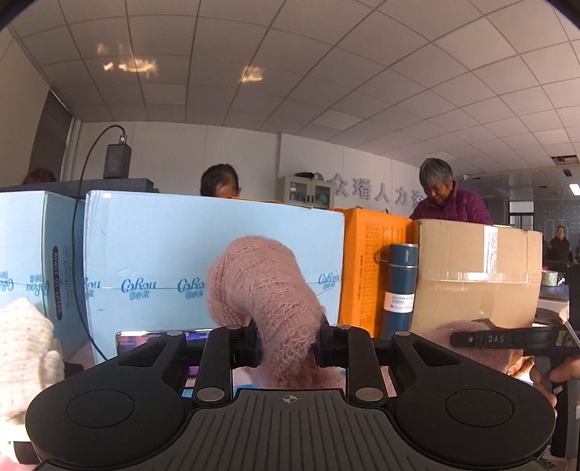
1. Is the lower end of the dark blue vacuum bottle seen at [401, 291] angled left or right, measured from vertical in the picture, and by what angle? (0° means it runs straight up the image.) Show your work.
Ends: lower [395, 339]; upper [404, 243]
Result: 5 deg left
